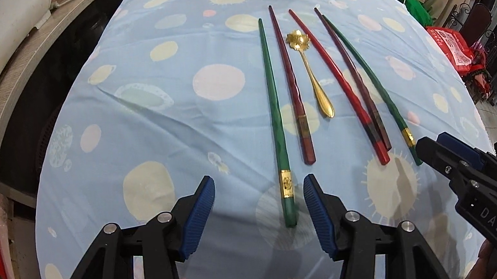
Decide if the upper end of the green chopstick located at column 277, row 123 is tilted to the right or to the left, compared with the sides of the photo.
To the left.
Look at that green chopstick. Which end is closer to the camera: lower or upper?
The lower end.
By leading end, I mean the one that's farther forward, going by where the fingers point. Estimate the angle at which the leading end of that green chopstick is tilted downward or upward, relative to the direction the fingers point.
Upward by 45 deg.
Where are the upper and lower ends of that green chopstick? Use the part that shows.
column 259, row 18 and column 291, row 228
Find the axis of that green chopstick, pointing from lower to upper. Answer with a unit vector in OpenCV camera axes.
x=-0.06, y=-0.89, z=0.44
